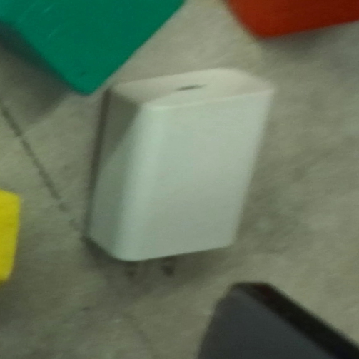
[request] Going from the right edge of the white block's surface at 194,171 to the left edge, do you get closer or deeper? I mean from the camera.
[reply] closer
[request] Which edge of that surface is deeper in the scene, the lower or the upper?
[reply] lower
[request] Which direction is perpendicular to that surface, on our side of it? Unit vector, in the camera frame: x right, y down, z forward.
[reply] x=0.53, y=0.41, z=-0.74
